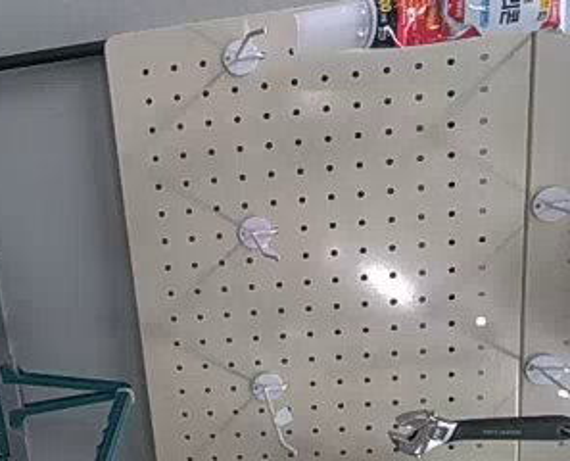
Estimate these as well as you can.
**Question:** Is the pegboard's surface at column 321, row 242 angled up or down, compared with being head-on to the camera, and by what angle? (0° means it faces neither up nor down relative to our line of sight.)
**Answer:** Down by 11°

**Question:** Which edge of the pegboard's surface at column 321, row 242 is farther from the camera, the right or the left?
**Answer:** Right

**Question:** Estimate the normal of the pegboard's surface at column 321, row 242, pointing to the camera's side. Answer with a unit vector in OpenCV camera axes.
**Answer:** (0.18, 0.16, -0.97)

